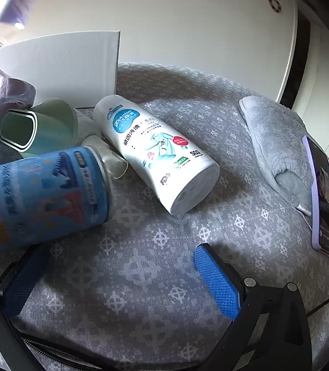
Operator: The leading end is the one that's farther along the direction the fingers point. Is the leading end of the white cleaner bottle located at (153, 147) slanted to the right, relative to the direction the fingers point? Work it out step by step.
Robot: Ends: left (100, 100); right (202, 199)
Axis, right to left (right, down, forward): (-0.58, -0.68, 0.45)
Fingers: (-0.25, -0.22, 0.94)
Result: No
